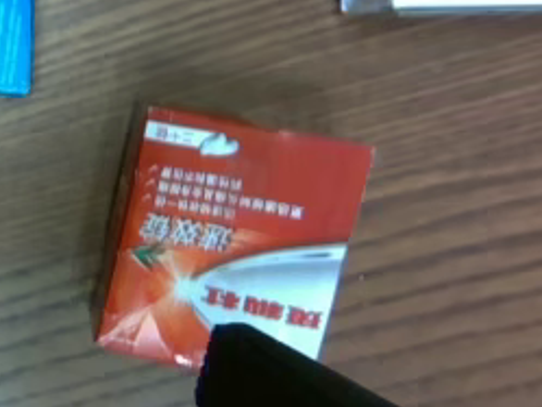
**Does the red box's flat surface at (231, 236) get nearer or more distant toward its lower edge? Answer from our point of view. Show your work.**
Normal (right, down, forward): (0.31, 0.19, -0.93)
Result: more distant

